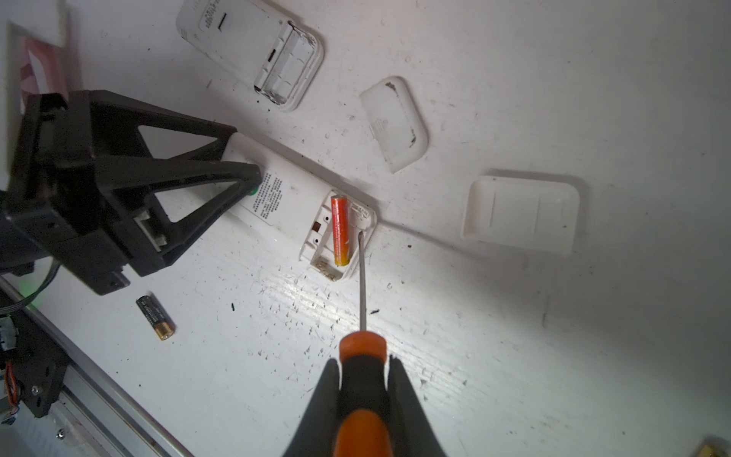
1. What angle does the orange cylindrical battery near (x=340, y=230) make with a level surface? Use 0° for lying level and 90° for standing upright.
13 degrees
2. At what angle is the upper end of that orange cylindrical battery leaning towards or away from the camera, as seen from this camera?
14 degrees towards the camera
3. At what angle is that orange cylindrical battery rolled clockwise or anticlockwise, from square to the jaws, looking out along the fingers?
2 degrees anticlockwise
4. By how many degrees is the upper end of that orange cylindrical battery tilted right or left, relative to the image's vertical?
3 degrees left
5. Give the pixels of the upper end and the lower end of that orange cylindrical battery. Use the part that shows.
(x=339, y=195) and (x=342, y=266)
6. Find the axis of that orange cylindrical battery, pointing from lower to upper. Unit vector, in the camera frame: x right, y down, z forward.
[-0.03, -0.97, -0.24]
